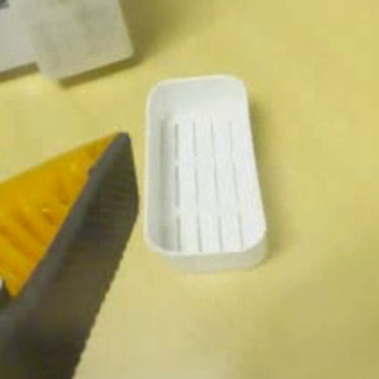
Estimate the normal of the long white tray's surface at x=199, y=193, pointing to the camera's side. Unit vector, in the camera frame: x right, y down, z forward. (-0.04, -0.44, -0.90)
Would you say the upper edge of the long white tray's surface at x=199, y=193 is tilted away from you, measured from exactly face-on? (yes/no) Yes.
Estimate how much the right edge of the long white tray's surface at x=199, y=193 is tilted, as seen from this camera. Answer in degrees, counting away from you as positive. -2
